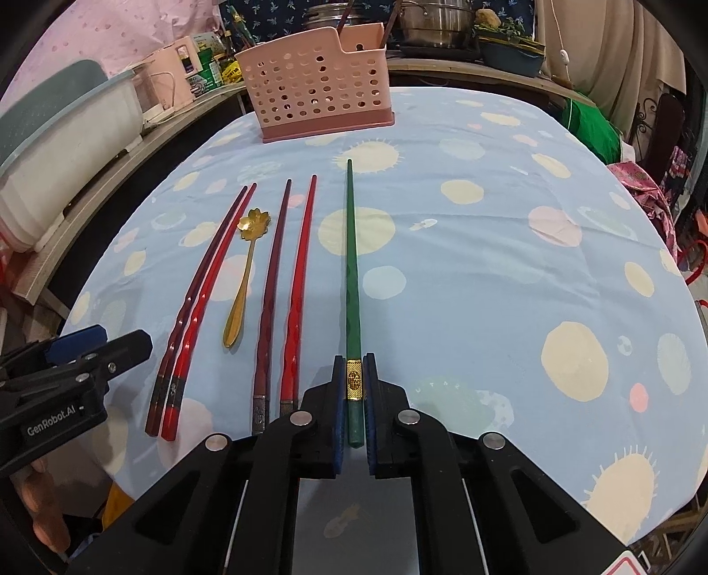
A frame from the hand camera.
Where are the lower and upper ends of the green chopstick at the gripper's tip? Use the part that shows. (356, 448) and (349, 159)
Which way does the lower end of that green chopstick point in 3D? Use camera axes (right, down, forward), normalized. (0.02, 0.76, -0.65)
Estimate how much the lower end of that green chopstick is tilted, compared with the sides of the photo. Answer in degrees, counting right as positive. 1
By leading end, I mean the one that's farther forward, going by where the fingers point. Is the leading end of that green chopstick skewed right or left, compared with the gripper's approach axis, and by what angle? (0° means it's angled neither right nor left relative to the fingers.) Left by 2°
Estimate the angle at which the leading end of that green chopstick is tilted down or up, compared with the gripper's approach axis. Up by 37°
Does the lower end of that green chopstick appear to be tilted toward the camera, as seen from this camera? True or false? True
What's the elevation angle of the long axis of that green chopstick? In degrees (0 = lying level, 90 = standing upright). 3°
